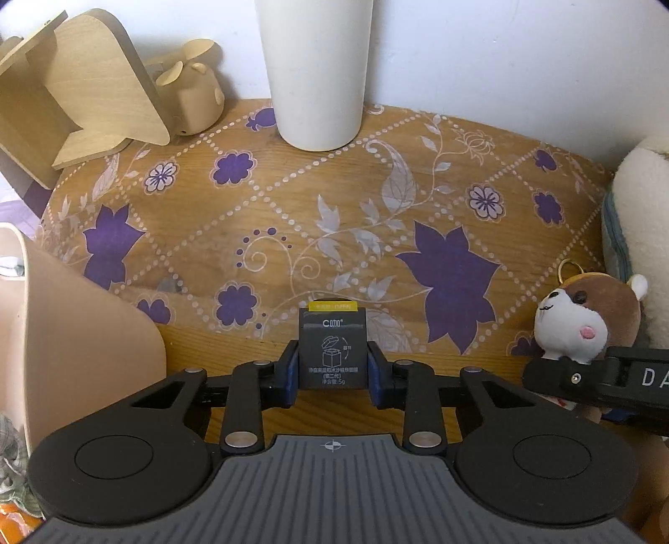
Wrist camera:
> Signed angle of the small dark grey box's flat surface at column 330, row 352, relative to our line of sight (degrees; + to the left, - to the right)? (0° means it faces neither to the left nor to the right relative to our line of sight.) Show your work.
Normal (right, down, forward): [-0.05, -0.29, -0.96]
Result: 3
